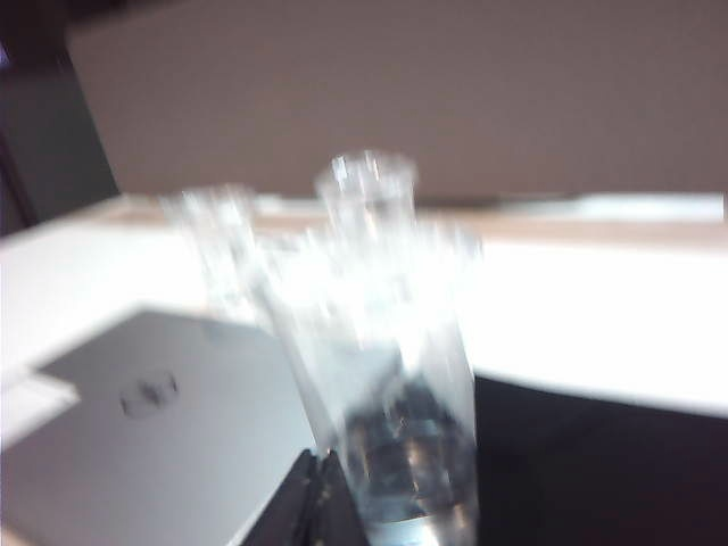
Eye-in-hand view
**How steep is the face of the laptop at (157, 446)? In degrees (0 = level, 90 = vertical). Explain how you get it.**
Normal (right, down, forward): (-0.17, -0.90, -0.40)
Up: (-0.12, -0.91, -0.40)
Result: 3°

